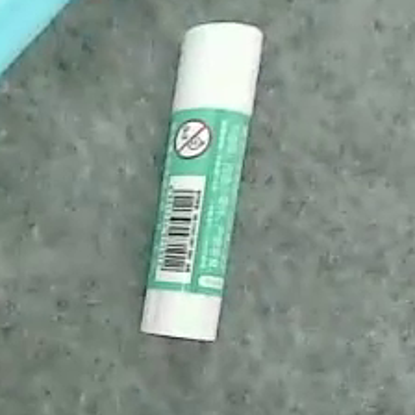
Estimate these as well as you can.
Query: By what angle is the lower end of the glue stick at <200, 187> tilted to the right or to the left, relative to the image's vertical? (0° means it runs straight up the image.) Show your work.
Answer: Ends: lower <176, 337>; upper <225, 23>
Result: to the left by 9°
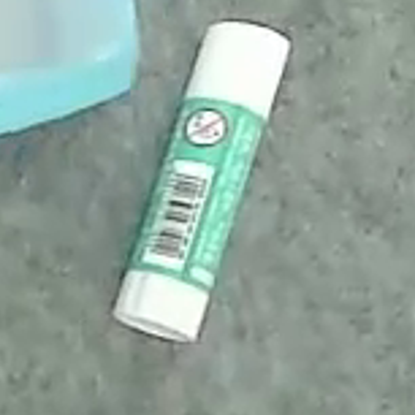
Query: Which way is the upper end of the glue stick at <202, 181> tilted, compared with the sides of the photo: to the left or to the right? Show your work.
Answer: Ends: upper <250, 24>; lower <156, 335>
Result: to the right
